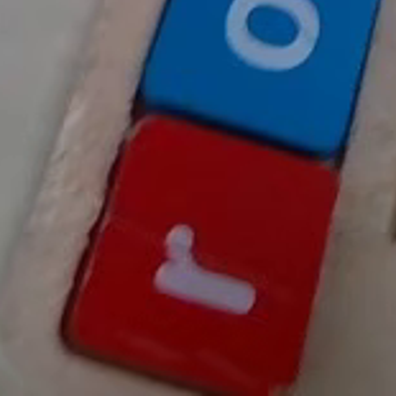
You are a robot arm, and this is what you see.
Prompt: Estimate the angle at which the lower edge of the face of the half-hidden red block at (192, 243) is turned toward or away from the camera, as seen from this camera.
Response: 5 deg toward

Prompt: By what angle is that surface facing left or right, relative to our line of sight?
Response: 1 deg right

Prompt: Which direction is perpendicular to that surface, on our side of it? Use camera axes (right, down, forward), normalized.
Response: (0.02, -0.12, -0.99)

